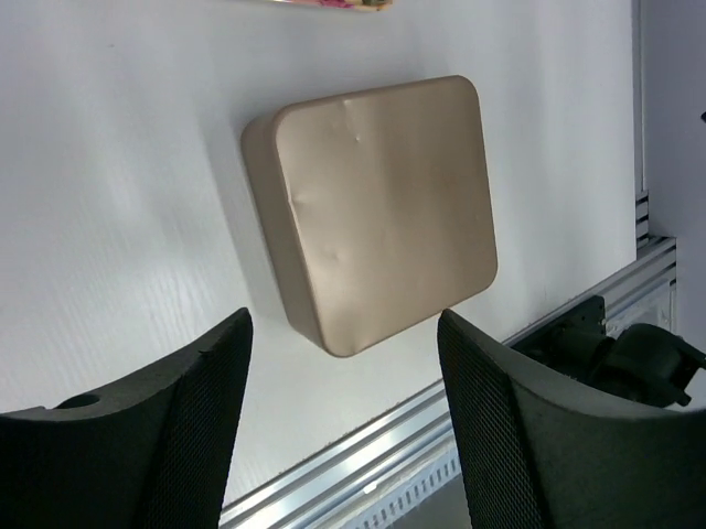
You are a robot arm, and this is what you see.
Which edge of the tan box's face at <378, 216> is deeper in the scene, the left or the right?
Right
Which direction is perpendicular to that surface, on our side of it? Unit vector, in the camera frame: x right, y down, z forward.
(0.50, 0.15, -0.85)
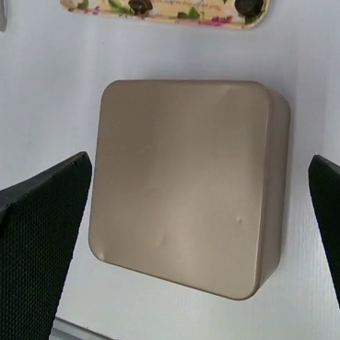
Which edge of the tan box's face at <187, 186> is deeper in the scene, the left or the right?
Left
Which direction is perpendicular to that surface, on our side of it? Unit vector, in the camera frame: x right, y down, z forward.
(-0.51, 0.04, -0.86)
